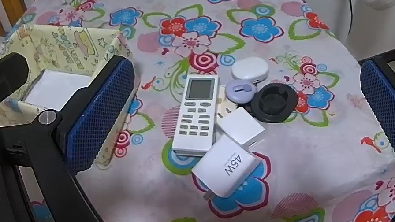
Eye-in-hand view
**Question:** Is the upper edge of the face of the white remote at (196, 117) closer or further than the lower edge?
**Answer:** Further

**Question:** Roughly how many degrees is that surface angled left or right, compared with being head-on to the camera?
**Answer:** 10° left

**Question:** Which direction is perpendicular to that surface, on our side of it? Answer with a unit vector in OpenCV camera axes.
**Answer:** (-0.13, -0.61, -0.78)

